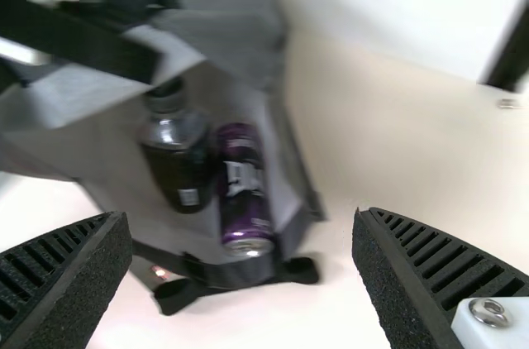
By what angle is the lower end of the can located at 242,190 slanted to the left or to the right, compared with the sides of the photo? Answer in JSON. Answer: {"direction": "right", "degrees": 3}
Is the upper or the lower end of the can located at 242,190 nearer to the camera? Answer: The lower end.
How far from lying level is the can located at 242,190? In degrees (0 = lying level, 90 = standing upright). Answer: 3°.
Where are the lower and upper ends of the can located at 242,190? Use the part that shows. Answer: 246,257 and 239,123
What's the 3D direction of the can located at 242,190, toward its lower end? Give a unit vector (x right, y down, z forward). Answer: (0.08, 0.84, -0.54)
